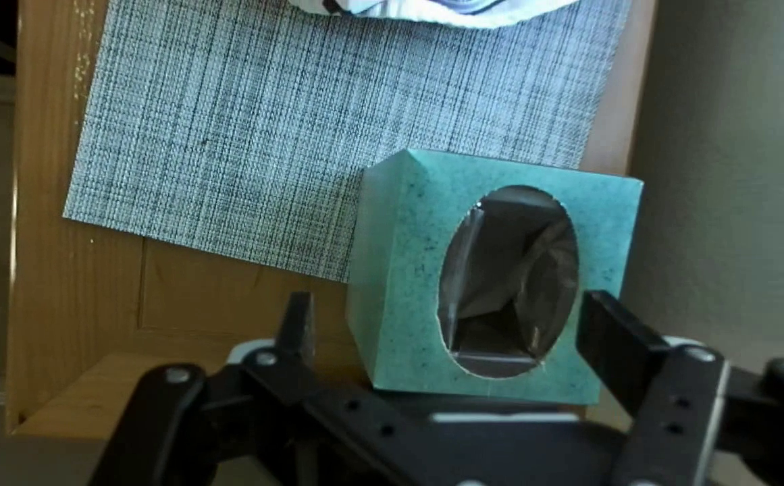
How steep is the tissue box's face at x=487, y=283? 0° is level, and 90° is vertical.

2°

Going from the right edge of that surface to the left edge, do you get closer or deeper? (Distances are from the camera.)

Closer

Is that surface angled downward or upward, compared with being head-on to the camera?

Downward

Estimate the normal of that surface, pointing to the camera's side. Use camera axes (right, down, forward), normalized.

x=0.16, y=0.10, z=-0.98

